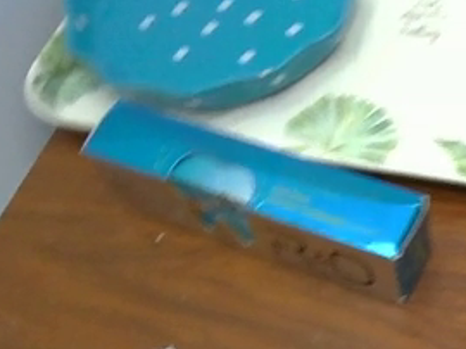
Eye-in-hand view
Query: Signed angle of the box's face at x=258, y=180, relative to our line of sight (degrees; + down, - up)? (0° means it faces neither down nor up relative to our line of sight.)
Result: -37
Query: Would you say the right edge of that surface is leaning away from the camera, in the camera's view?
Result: no
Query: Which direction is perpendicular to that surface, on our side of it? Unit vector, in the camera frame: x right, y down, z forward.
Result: (-0.32, -0.58, -0.75)
